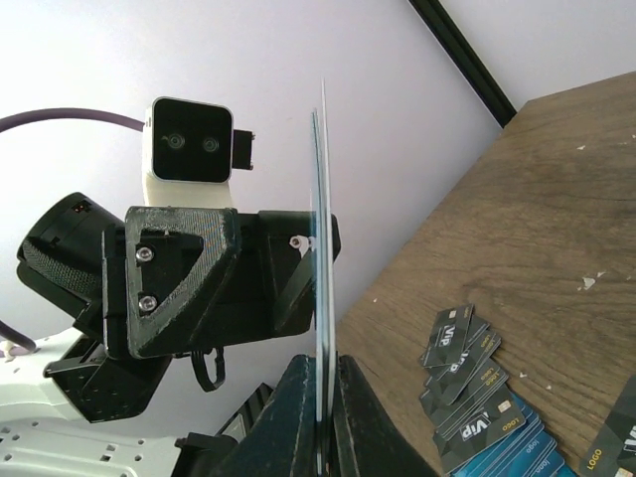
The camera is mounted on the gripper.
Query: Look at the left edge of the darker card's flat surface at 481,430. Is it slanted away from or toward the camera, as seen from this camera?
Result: Away.
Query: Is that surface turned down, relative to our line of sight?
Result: No.
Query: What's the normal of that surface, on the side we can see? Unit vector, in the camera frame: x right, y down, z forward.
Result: x=-0.71, y=-0.69, z=-0.15
